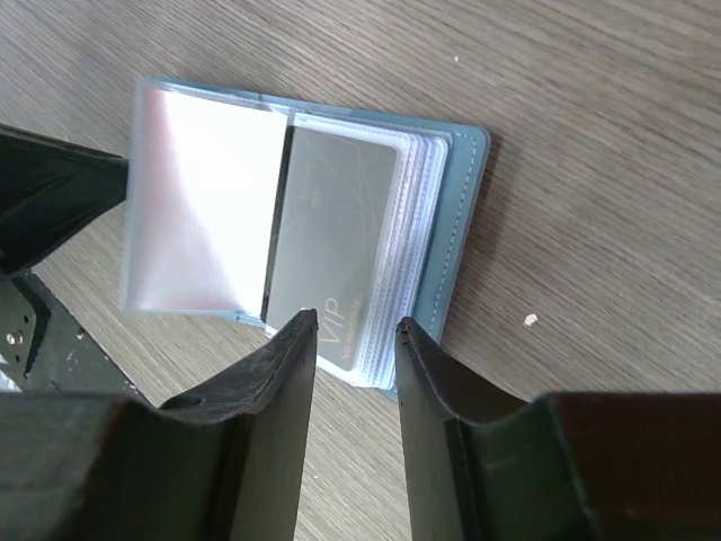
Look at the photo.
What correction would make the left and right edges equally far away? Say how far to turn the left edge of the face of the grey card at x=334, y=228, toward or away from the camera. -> Turn it 36 degrees toward the camera
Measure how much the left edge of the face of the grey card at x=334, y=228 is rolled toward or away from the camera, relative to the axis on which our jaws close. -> 33 degrees away
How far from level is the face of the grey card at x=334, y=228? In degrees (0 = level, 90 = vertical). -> 6 degrees
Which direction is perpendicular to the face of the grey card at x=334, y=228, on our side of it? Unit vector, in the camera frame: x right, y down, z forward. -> x=-0.54, y=0.13, z=-0.83
